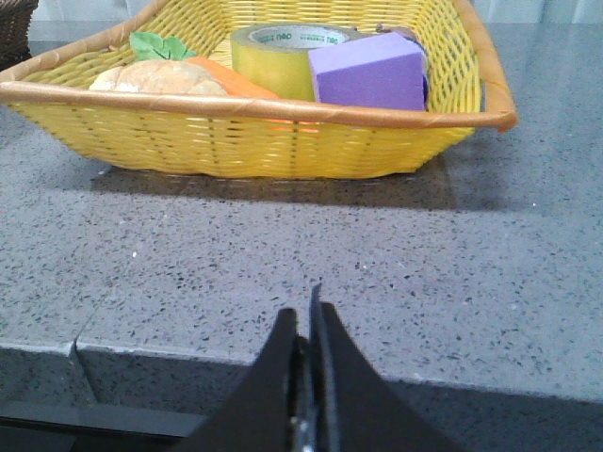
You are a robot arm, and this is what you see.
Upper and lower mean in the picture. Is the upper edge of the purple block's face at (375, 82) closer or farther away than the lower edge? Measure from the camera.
Closer.
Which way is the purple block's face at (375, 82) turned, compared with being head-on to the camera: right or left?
Right.
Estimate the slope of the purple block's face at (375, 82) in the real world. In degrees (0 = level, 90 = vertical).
80 degrees.
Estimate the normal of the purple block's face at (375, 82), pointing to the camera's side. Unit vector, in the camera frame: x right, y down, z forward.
[0.07, 0.43, -0.90]
